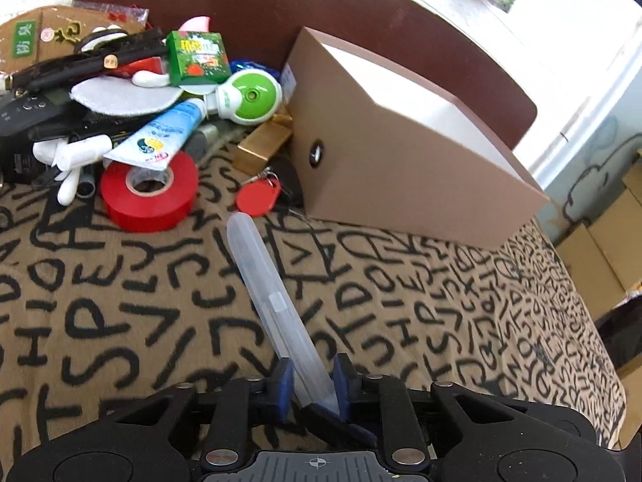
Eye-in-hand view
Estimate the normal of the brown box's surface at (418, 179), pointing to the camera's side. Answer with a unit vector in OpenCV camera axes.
x=0.20, y=0.79, z=-0.59
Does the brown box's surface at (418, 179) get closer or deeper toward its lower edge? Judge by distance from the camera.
deeper
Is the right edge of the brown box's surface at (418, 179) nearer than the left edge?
no
